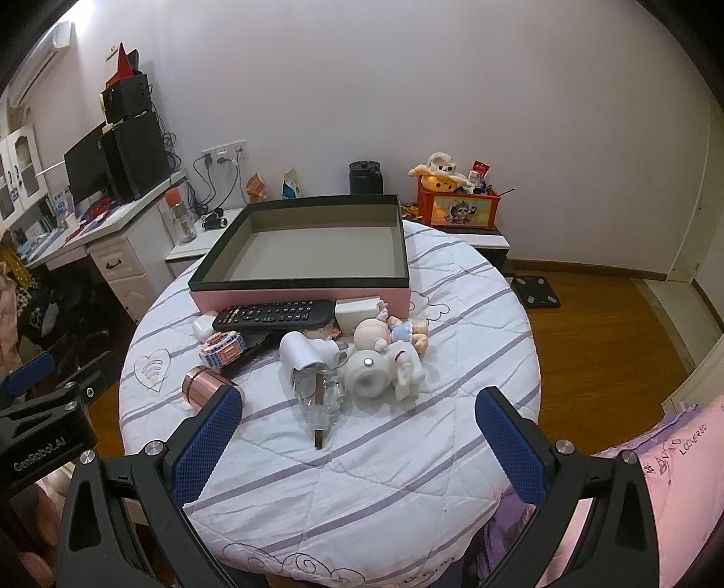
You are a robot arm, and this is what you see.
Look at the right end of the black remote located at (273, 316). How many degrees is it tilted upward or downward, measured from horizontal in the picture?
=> Upward by 2 degrees
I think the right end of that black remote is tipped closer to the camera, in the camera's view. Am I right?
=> Yes
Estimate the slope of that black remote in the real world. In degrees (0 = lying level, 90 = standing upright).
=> 5 degrees
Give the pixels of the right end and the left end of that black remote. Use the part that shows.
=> (335, 314) and (211, 318)
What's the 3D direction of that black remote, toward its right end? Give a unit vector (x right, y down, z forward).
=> x=0.99, y=-0.05, z=-0.14
